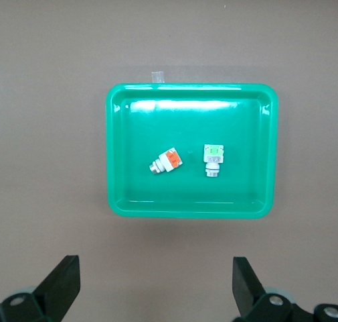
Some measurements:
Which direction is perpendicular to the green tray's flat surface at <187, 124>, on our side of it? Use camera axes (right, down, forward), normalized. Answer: x=-0.05, y=0.11, z=-0.99
